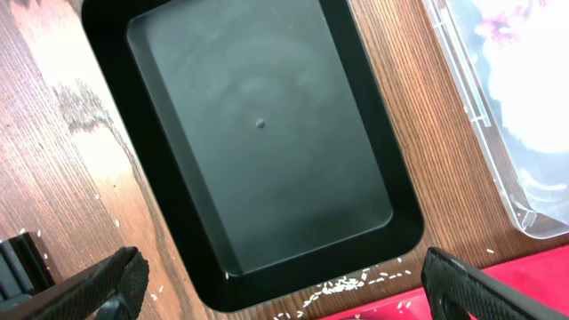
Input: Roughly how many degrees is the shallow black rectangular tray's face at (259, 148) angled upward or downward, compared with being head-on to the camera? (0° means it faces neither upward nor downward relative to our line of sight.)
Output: Down by 4°
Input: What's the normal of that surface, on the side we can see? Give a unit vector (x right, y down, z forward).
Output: x=-0.05, y=0.10, z=-0.99
